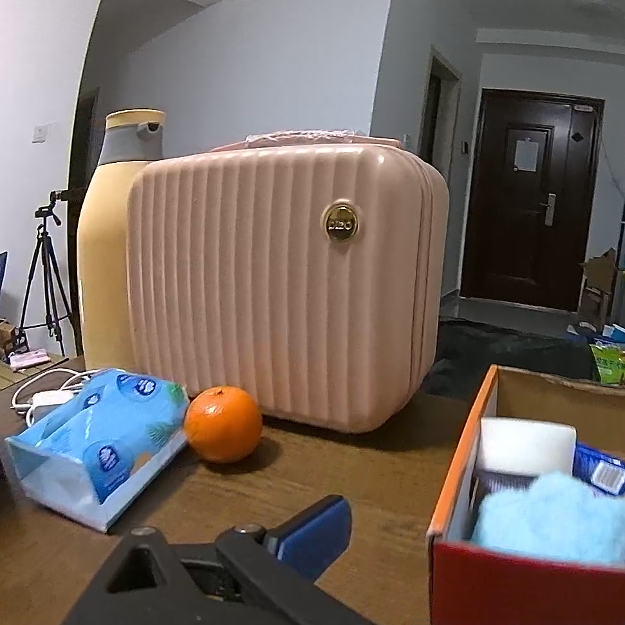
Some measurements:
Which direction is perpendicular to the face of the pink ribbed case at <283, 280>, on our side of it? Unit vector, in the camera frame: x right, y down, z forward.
(-0.48, 0.21, -0.85)
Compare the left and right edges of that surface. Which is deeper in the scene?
Left
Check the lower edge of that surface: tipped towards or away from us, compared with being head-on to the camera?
Away
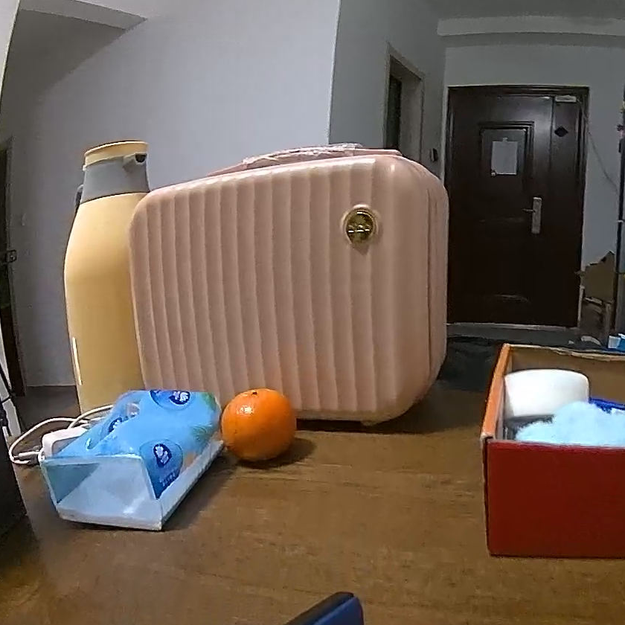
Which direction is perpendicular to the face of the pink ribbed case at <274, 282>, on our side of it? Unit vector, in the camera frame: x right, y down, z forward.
(-0.40, 0.17, -0.90)
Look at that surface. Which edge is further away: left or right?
Left
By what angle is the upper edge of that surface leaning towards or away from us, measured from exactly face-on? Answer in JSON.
{"direction": "towards", "degrees": 8}
